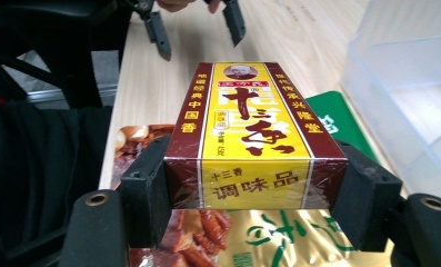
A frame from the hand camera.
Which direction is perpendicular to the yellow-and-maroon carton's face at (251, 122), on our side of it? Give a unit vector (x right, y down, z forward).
x=-0.01, y=-0.84, z=-0.55

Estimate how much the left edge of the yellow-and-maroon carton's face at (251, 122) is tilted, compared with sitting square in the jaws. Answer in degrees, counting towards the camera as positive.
0

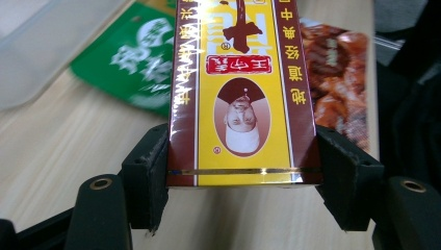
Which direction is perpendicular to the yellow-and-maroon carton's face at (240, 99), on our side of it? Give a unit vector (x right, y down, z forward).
x=0.00, y=-0.32, z=-0.95

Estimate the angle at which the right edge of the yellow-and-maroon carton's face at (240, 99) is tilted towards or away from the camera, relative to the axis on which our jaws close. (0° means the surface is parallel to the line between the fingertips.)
0°

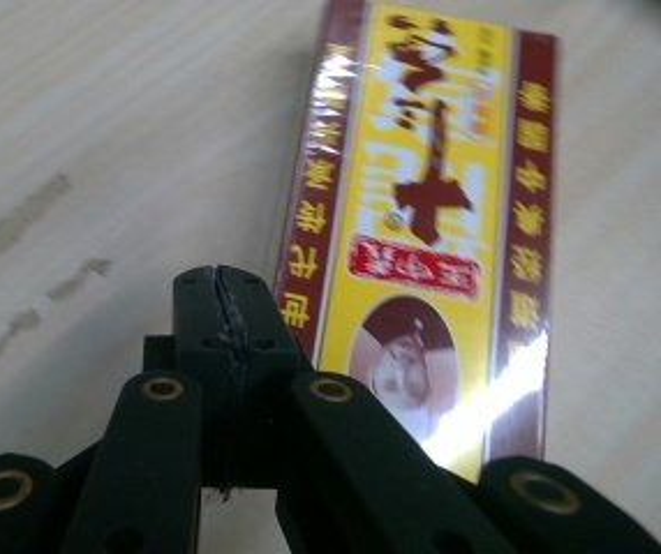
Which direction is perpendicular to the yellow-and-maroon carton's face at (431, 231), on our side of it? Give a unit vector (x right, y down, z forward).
x=0.26, y=-0.22, z=-0.94

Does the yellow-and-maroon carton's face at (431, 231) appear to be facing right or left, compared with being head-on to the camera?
right

